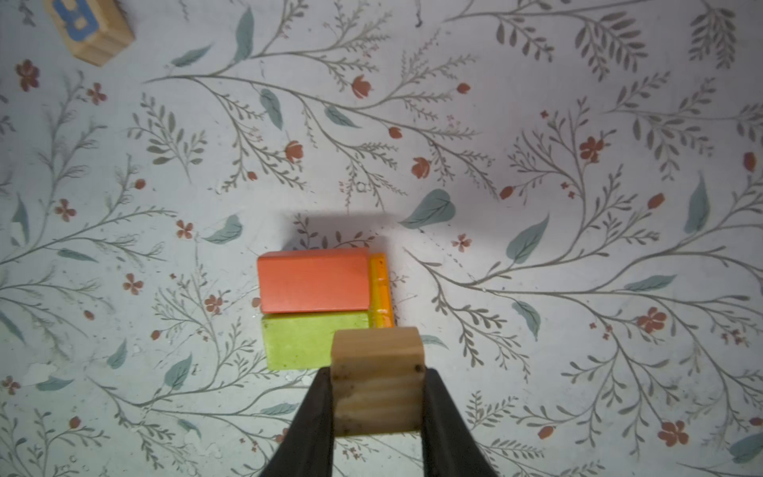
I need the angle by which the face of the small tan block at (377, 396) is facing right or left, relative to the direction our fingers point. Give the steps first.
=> Normal (right, down, forward): [0.04, 0.25, -0.97]
Fingers: [-0.02, -0.47, 0.88]
Result: 1° right.
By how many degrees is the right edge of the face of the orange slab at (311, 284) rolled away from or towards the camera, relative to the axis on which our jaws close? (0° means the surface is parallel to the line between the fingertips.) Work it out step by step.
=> Normal (right, down, forward): [-0.04, 0.17, -0.99]
Line between the fingertips: [1.00, 0.00, 0.02]
Result: 3° towards.
